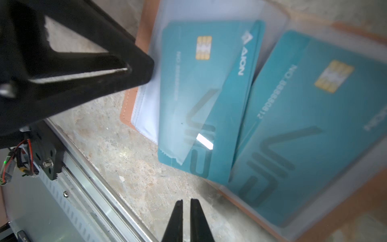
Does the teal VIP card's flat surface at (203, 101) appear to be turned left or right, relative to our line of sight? Left
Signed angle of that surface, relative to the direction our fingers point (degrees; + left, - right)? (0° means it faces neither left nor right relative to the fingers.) 24
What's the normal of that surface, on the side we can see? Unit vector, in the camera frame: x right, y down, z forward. (-0.35, 0.16, -0.92)
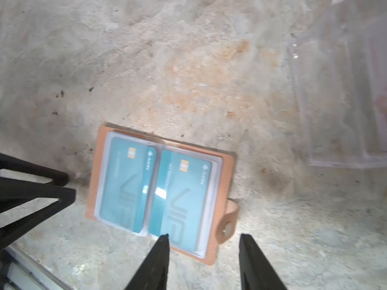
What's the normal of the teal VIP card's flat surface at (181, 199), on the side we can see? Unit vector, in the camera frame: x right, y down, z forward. (-0.28, 0.00, -0.96)
